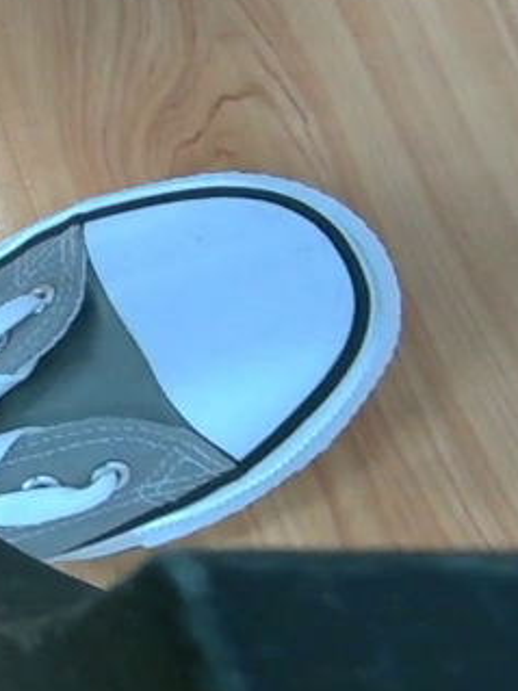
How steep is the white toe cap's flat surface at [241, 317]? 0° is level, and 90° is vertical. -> 2 degrees
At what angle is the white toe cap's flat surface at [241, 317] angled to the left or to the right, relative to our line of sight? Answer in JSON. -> {"direction": "none", "degrees": 0}
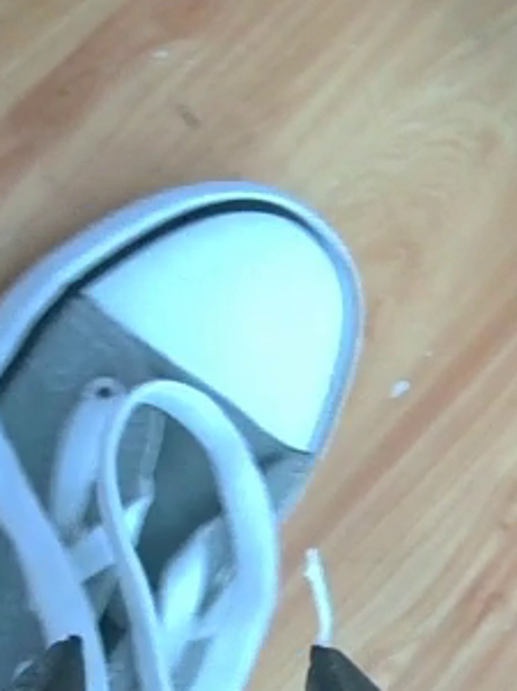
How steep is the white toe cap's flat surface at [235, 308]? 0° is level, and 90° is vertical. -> 1 degree
